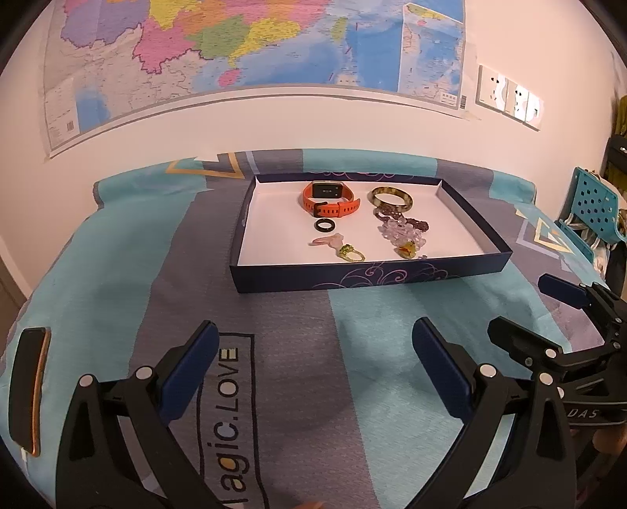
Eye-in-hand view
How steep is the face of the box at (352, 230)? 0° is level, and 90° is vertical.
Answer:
1°
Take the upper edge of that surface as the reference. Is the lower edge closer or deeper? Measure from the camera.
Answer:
Closer
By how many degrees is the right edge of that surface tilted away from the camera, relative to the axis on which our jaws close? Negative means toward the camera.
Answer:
1
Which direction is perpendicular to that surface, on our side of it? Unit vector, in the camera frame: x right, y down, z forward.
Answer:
(0.03, -0.74, -0.68)
